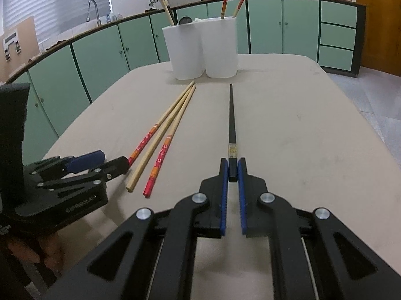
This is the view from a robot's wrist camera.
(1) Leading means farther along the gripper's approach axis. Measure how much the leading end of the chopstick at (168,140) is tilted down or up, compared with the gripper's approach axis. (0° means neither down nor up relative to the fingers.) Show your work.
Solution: Ends: upper (195,85); lower (145,197)
Axis, lower to upper (right, down, forward): [0.18, -0.71, 0.68]
Fingers: [0.17, -0.41, 0.90]
Result: up by 22 deg
